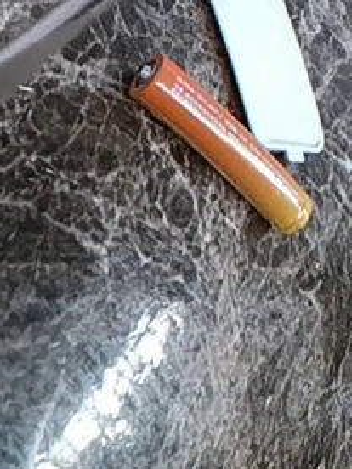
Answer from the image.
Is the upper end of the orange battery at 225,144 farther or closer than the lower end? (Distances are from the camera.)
Closer
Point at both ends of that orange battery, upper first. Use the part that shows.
143,68 and 301,229
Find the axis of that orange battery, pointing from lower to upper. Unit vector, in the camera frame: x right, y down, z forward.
(-0.66, -0.57, -0.49)
